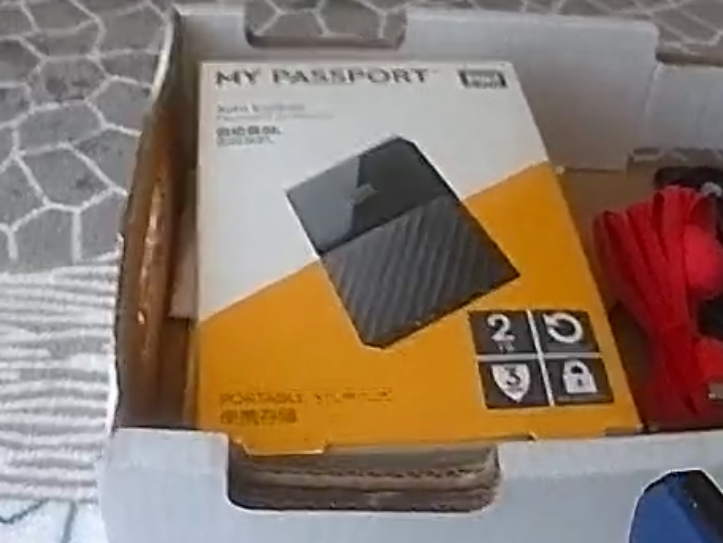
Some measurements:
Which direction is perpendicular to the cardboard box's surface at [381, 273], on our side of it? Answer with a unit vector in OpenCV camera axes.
(0.09, -0.68, -0.73)
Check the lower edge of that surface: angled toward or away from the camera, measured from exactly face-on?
toward
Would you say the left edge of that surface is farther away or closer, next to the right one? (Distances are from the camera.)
closer
